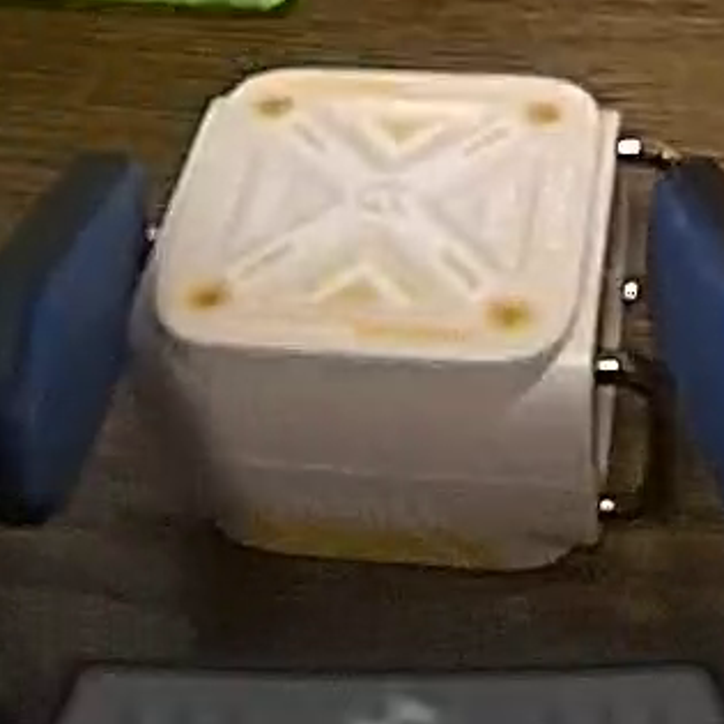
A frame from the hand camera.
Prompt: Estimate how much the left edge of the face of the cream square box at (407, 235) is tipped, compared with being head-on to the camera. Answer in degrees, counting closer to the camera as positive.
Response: -6

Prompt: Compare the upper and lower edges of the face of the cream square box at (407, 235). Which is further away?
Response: upper

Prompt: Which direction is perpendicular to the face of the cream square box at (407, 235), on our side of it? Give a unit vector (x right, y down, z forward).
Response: (-0.10, -0.60, -0.80)

